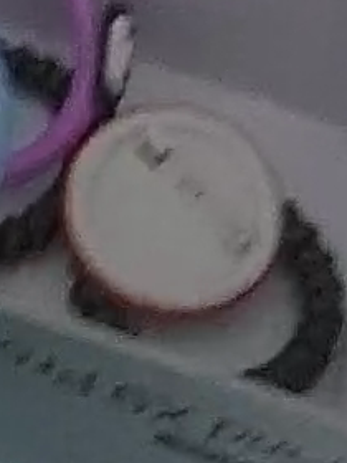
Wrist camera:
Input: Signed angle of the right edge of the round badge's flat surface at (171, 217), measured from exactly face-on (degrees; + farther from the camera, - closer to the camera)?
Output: 6
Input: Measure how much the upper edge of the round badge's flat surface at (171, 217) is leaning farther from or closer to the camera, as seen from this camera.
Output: 27° farther.
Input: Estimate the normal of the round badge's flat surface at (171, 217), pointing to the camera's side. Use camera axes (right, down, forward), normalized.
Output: (0.10, -0.44, -0.89)
